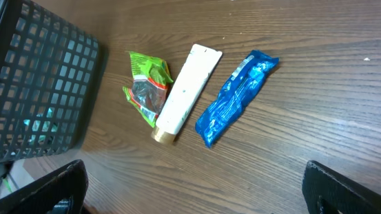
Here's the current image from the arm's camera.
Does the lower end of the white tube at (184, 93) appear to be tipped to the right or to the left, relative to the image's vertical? Left.
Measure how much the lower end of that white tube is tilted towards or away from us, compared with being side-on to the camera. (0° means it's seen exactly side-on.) 5° towards.
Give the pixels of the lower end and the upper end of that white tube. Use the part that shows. (158, 141) and (210, 46)
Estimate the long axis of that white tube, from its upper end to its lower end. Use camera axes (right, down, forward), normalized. [-0.48, 0.88, -0.04]
